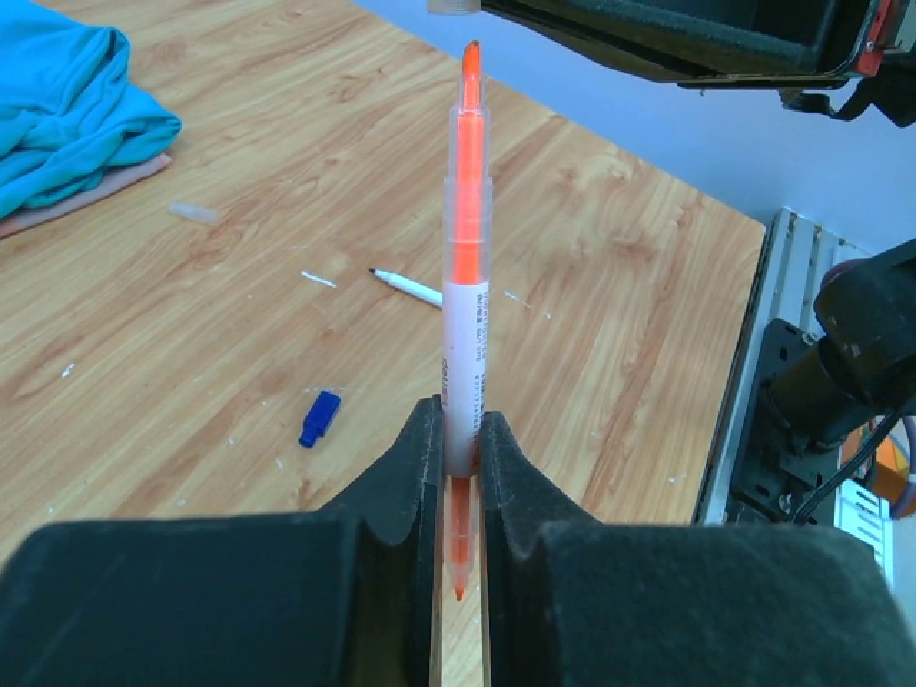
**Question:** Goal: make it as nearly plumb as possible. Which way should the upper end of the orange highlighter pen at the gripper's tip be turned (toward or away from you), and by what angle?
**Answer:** turn it 26° toward me

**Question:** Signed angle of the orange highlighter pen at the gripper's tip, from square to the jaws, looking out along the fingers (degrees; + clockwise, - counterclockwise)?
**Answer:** 0

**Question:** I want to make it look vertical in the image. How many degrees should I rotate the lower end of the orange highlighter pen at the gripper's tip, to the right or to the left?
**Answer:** turn it 1° to the right

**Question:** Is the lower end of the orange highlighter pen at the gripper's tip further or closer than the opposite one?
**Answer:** further

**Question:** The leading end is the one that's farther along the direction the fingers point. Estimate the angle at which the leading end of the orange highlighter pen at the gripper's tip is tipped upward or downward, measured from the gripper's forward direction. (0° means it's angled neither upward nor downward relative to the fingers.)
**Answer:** 62° upward

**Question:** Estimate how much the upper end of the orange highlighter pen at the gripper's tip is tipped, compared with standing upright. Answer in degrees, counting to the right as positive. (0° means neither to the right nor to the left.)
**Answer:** -24

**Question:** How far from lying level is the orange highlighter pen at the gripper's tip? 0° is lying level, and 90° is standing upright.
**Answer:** 57°

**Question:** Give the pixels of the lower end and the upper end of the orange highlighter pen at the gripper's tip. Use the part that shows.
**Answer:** [459, 598] and [471, 42]

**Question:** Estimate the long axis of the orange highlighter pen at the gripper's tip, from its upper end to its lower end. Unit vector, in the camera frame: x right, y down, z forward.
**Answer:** (-0.02, 0.93, 0.36)

